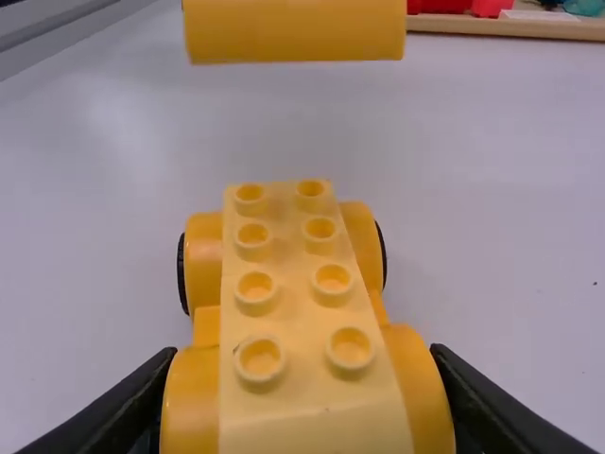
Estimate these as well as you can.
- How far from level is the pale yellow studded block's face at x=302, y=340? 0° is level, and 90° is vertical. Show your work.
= Normal (right, down, forward): x=0.01, y=-0.74, z=-0.67
Up: x=0.00, y=-0.74, z=-0.67
Result: 1°
